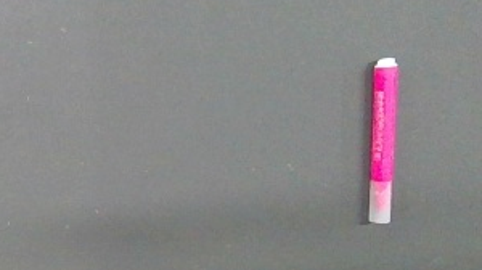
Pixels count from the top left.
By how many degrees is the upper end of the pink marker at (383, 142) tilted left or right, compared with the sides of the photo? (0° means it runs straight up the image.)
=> Right by 2°.
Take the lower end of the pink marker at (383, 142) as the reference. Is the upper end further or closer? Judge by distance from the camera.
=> Closer.
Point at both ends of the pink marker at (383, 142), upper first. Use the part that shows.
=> (386, 59) and (379, 222)
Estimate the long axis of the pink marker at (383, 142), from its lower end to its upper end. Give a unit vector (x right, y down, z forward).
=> [-0.04, -0.99, -0.14]
